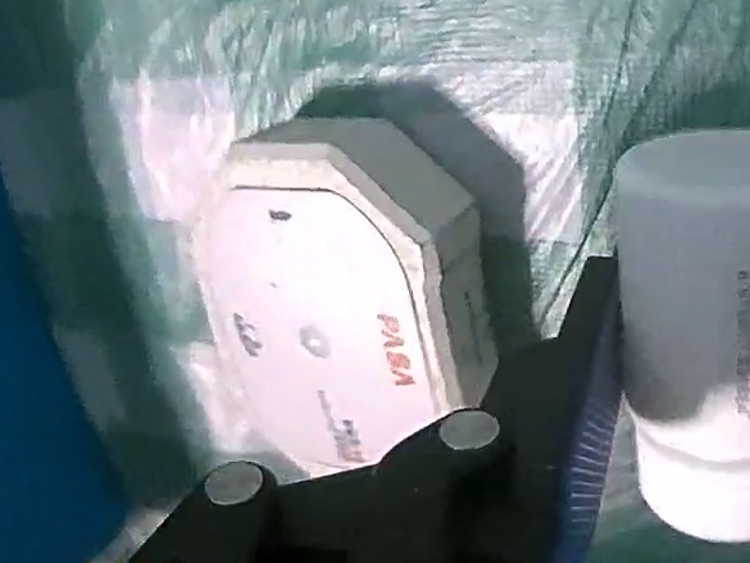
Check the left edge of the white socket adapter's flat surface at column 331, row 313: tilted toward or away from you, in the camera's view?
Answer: away from me
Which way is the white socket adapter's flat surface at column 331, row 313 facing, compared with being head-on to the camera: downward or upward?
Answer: downward
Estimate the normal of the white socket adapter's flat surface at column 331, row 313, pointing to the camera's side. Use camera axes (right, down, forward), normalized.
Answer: [-0.46, 0.41, -0.79]
